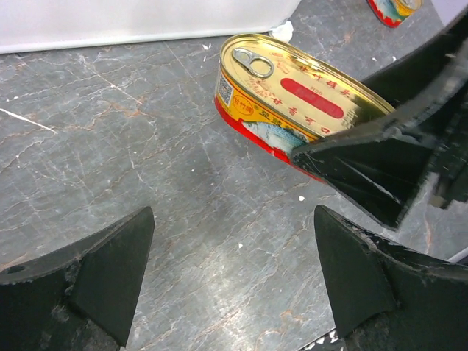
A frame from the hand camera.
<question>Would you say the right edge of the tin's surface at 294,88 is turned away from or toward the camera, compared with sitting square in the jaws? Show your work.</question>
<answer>Normal (right, down, forward): [0.21, -0.49, -0.85]
Line between the fingertips: [1.00, -0.01, -0.01]
Result: away</answer>
